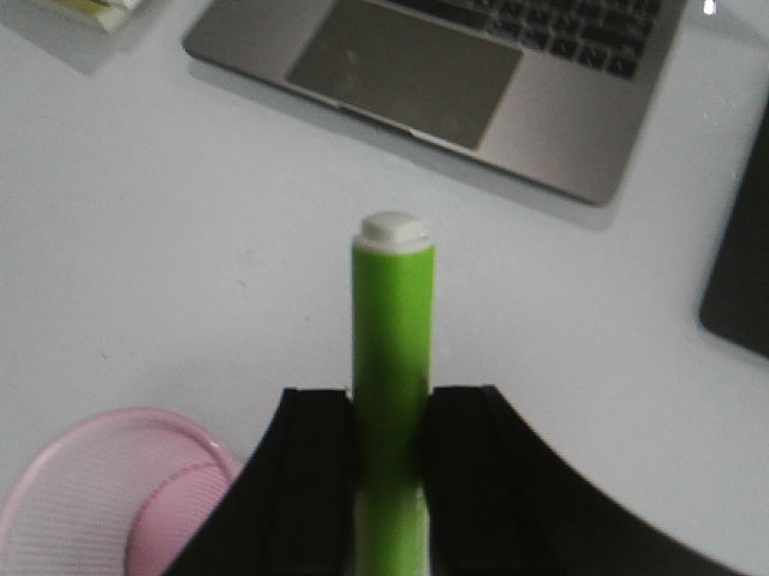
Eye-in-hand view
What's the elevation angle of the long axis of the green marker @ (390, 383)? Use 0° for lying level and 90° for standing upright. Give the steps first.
Ends: upper (392, 212); lower (387, 575)
Axis, lower to upper (right, down, forward): [0.01, -0.93, -0.36]
Up: [-0.05, -0.40, -0.91]
Result: 45 degrees
